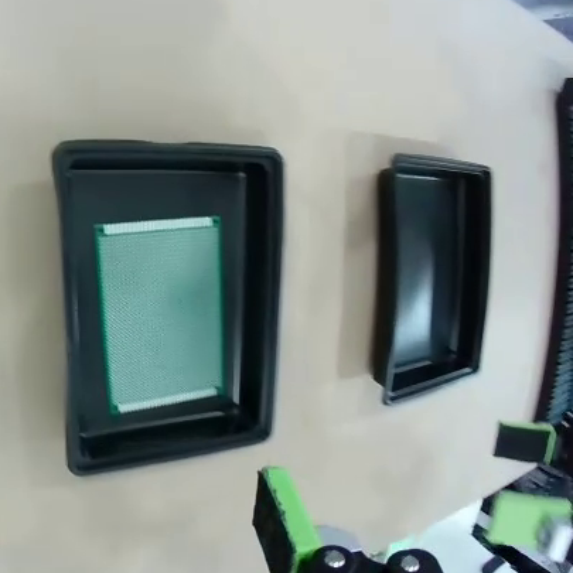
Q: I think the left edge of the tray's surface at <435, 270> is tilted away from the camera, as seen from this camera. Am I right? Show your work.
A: Normal (right, down, forward): (0.56, 0.17, -0.81)
Result: no
